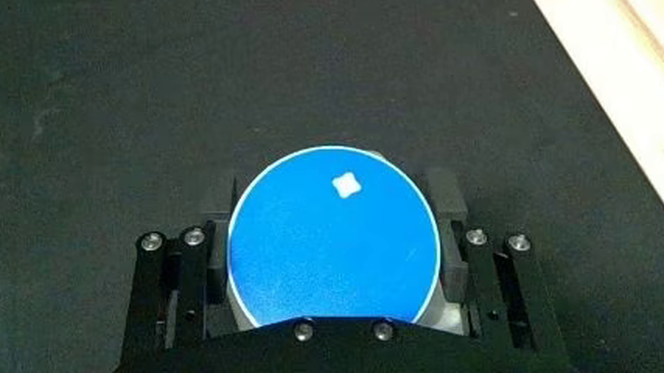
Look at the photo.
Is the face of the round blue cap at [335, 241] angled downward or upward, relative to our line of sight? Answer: Up
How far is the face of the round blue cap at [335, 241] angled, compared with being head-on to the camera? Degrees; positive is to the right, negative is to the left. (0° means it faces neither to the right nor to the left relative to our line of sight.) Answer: -2
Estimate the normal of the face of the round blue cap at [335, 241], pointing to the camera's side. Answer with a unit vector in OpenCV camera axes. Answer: [-0.03, -0.53, -0.84]
